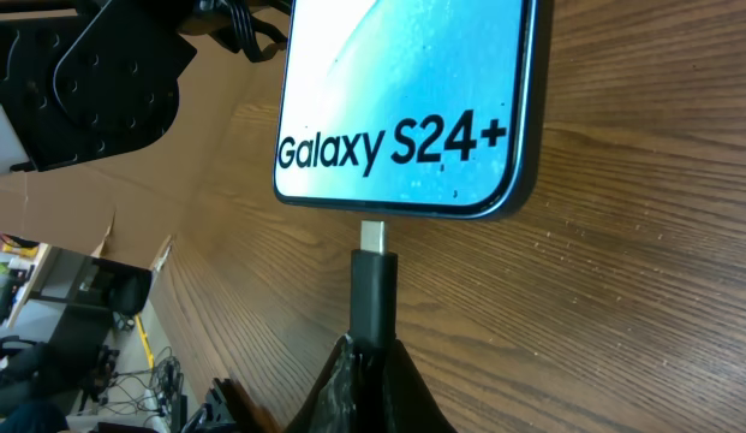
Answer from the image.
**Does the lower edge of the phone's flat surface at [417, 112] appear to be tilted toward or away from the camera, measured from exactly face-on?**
Toward.

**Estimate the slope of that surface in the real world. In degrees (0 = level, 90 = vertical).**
13°.

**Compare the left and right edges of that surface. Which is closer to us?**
Right.

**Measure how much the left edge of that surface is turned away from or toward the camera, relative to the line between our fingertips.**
Away by 43°.

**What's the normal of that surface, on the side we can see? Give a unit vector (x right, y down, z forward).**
x=-0.70, y=-0.11, z=-0.71

